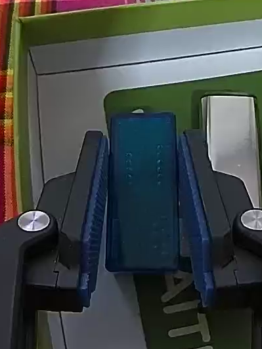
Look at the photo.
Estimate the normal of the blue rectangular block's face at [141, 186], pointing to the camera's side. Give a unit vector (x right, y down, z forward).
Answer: [-0.04, -0.30, -0.95]
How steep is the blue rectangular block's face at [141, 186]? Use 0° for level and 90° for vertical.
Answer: 4 deg
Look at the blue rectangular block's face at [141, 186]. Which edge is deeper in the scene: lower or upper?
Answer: upper
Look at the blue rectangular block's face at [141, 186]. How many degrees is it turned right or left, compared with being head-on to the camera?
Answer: left by 1 deg
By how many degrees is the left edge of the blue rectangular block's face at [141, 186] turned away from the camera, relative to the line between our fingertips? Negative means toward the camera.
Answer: 2
